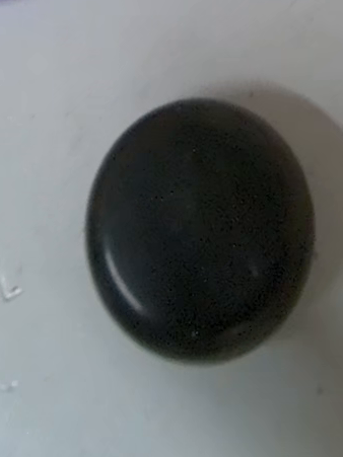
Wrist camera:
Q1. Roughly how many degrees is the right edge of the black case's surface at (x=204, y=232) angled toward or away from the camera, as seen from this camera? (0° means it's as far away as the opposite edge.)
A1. Toward by 7°

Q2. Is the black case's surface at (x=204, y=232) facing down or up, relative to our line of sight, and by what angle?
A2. Down by 1°

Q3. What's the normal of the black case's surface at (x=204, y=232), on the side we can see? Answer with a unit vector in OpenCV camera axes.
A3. x=-0.17, y=0.01, z=-0.99

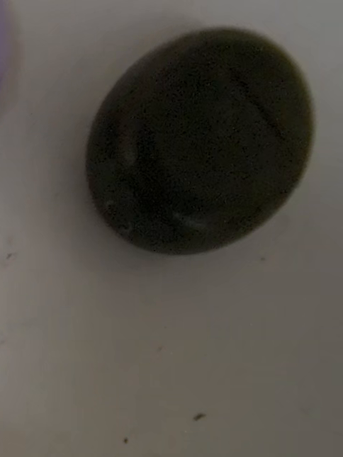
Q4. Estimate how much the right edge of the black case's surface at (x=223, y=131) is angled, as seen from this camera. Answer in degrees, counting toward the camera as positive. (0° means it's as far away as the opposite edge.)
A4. -42

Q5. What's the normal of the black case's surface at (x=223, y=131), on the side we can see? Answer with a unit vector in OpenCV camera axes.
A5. x=0.62, y=-0.18, z=-0.77

